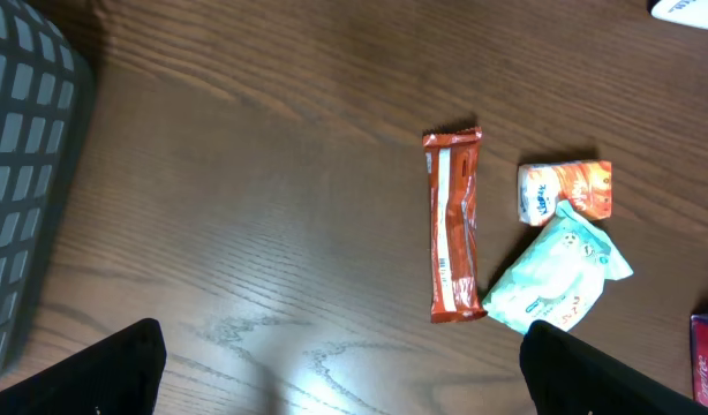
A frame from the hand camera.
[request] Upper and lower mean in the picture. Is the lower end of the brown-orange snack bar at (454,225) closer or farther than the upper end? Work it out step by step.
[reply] Ends: lower (454,323); upper (454,129)
Axis, upper to lower (right, down, forward): [0.04, 0.99, 0.14]
Result: farther
